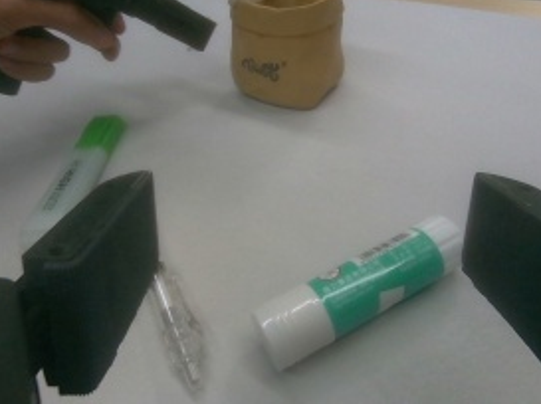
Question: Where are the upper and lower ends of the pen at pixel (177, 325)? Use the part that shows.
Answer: (156, 265) and (199, 389)

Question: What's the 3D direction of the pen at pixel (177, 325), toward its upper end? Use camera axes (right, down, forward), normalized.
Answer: [-0.44, -0.69, 0.58]

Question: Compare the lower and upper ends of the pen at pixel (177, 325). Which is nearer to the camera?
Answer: Lower

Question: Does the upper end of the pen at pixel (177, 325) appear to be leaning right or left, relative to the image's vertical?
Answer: Left

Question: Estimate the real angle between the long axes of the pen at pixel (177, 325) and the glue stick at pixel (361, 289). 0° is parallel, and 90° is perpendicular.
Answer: 88°

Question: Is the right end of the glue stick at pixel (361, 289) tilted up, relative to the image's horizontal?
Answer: Yes

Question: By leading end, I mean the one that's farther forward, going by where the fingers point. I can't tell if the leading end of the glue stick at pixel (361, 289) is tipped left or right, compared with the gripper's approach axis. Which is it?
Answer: Right

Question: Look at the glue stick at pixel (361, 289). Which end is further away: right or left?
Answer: Right

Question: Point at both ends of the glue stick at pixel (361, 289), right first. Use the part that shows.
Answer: (459, 232) and (263, 345)

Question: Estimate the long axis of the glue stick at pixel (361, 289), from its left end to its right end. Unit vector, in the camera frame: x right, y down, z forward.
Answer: [0.88, -0.42, 0.23]

